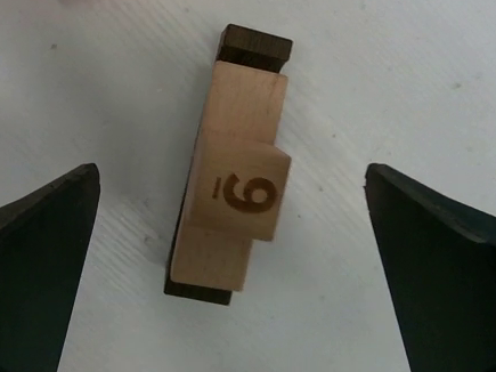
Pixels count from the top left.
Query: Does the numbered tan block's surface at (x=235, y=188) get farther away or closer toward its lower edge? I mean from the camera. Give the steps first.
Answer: Normal (right, down, forward): x=0.11, y=0.25, z=-0.96
Result: farther away
